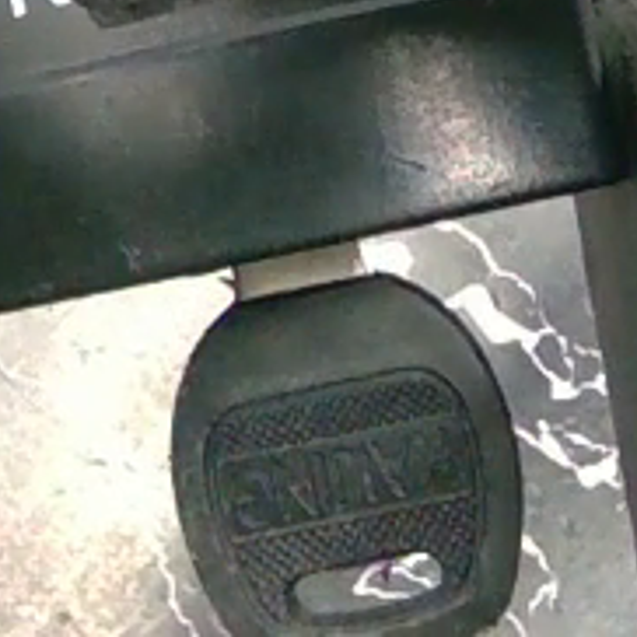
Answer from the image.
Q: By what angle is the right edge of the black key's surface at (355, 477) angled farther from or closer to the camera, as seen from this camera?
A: closer to the camera by 2°
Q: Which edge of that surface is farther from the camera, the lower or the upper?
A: the lower edge
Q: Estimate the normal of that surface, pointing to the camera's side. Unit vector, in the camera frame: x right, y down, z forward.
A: [-0.05, 0.30, -0.95]
